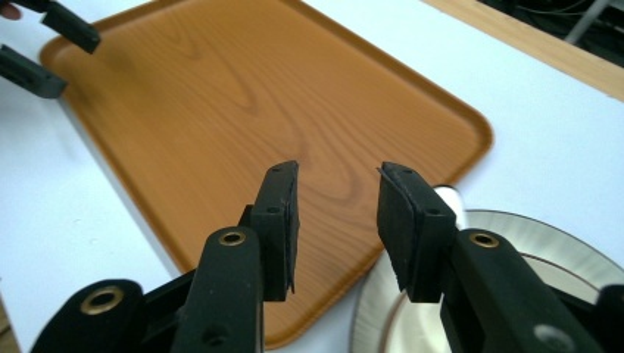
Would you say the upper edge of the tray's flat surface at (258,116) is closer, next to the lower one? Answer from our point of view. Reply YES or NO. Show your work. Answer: Normal (right, down, forward): x=0.01, y=-0.53, z=-0.85
Result: NO
